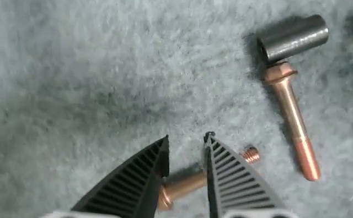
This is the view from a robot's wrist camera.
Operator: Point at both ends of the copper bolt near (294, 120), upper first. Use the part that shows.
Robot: (276, 65) and (314, 180)
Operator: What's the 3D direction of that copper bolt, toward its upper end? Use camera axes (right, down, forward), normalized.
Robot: [-0.35, -0.93, -0.12]
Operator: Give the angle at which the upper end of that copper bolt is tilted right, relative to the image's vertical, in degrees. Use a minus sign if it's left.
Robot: -18
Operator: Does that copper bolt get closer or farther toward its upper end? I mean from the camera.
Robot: closer
